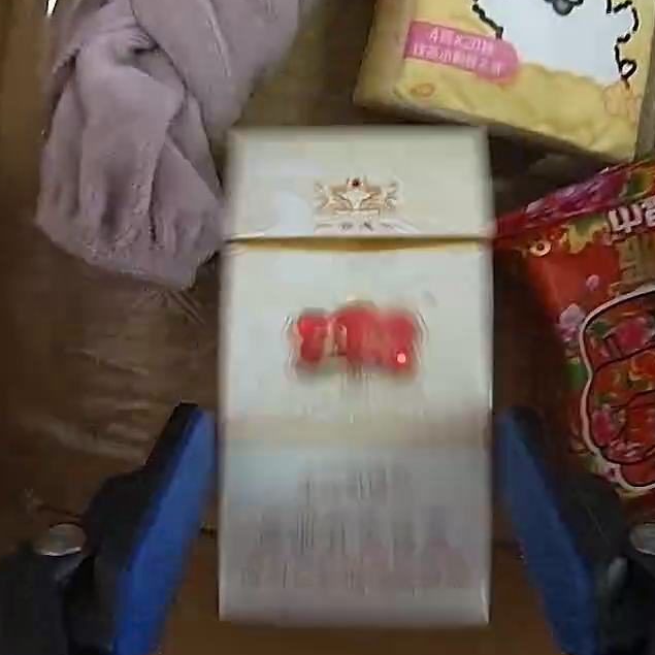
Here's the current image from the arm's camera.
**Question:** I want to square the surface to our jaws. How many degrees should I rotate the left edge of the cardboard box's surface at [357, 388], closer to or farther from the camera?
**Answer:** Turn it closer to the camera by 3°.

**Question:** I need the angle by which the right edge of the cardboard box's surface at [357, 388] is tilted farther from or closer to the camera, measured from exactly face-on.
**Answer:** Closer to the camera by 2°.

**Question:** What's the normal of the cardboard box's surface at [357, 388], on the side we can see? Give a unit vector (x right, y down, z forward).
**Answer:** x=-0.08, y=-0.05, z=-1.00

